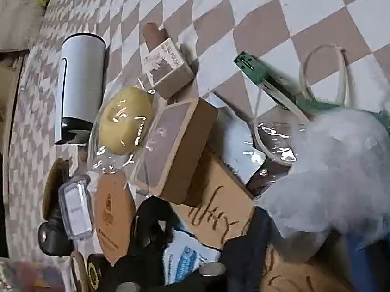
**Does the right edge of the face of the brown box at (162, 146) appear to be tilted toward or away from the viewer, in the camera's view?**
toward

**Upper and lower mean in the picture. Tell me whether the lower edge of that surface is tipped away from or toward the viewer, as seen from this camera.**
toward

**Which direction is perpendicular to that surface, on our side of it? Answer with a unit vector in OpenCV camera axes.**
[-0.83, -0.40, -0.40]

